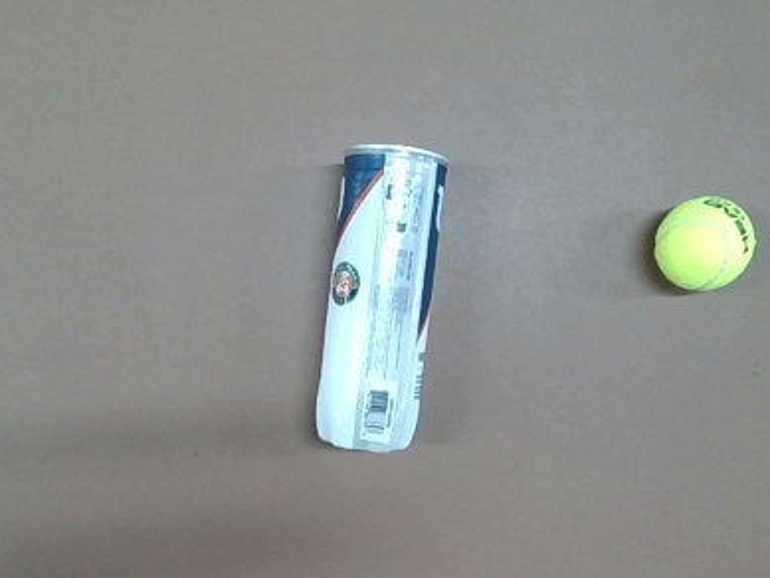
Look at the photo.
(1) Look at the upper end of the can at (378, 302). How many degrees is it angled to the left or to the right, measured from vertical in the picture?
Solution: to the right by 7°
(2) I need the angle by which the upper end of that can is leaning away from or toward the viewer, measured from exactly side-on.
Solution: toward the viewer by 3°
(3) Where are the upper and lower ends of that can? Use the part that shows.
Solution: (397, 146) and (361, 450)
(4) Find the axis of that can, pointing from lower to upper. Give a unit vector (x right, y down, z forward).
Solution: (0.12, -0.99, -0.03)
